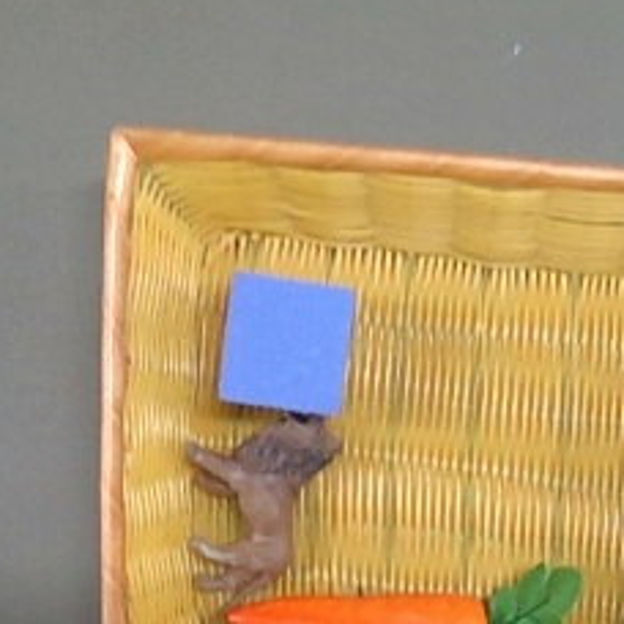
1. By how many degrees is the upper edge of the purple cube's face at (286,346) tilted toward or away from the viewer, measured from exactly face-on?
4 deg away from the viewer
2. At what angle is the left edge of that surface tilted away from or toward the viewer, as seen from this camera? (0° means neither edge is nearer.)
4 deg away from the viewer
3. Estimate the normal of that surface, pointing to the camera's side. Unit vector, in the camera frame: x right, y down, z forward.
[-0.04, -0.10, -0.99]
